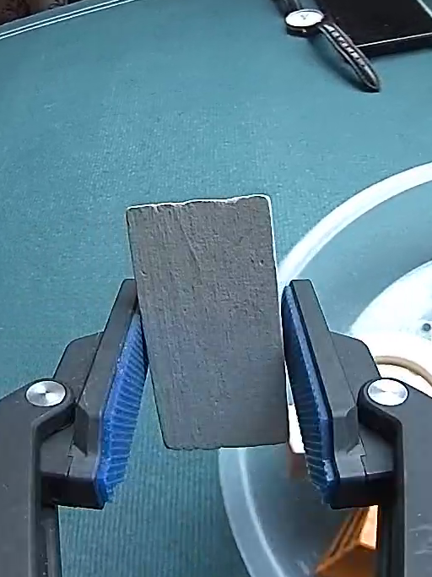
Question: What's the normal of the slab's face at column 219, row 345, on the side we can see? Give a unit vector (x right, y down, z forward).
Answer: x=-0.05, y=0.32, z=-0.95

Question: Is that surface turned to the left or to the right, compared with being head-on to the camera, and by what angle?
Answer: 3° left.

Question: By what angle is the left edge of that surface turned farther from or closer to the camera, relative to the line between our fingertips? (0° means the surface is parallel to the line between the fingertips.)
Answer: 2° farther.

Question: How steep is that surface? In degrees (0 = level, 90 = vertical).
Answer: 53°.

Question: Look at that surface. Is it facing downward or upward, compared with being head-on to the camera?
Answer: Down.

